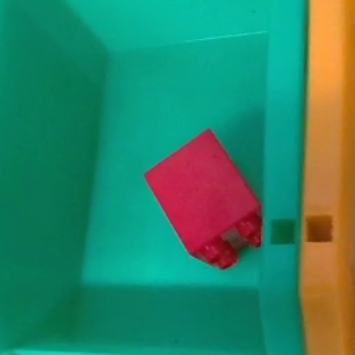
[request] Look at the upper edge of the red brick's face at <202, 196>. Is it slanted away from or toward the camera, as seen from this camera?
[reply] Away from the camera.
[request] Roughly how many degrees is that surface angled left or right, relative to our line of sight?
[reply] 19 degrees left.
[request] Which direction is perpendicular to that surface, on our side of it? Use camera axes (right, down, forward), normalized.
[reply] x=-0.35, y=-0.33, z=-0.88
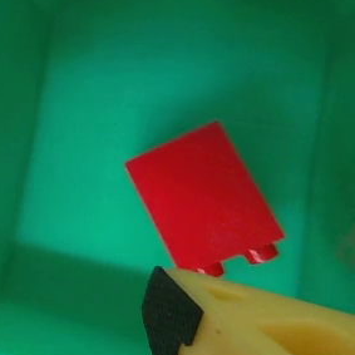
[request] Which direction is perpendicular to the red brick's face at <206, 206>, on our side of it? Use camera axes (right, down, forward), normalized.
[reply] x=-0.03, y=-0.03, z=-1.00
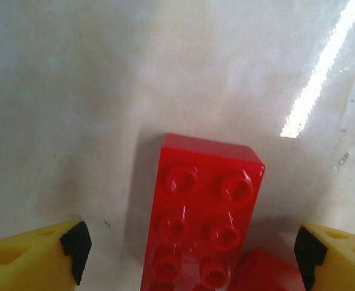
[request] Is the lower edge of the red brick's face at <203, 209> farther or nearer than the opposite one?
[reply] Farther.
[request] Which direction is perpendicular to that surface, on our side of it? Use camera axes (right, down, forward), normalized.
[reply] x=-0.03, y=0.29, z=-0.96
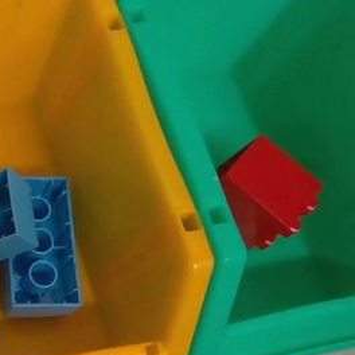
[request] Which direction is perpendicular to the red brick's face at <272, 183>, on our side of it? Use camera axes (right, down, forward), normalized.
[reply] x=0.47, y=-0.45, z=-0.76
